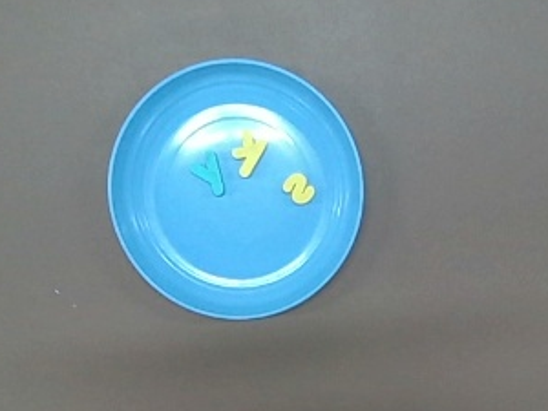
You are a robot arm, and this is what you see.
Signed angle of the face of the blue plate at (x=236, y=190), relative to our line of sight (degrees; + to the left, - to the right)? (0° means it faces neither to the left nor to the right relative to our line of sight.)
4

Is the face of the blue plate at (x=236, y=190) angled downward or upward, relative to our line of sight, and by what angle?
Downward by 1°.

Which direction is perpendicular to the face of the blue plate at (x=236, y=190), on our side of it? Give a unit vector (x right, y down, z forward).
(-0.02, 0.04, -1.00)

